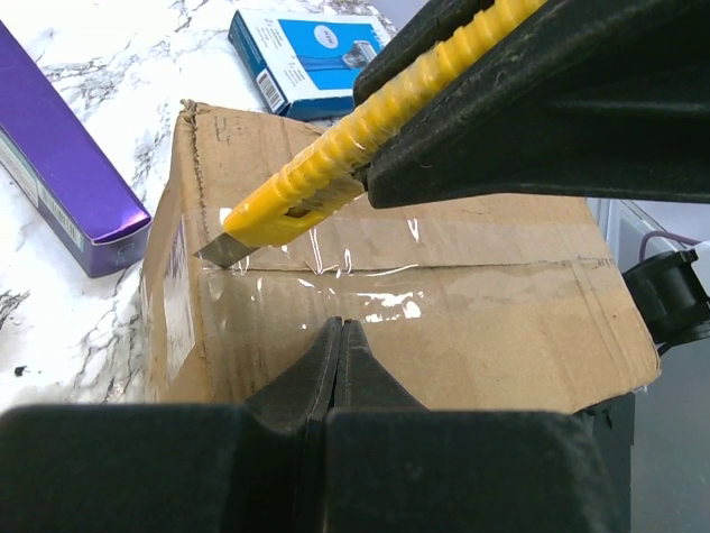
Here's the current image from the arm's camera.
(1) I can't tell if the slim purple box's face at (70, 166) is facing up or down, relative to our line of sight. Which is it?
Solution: Up
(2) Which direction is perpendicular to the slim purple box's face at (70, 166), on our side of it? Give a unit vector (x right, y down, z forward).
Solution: [0.44, -0.43, -0.79]
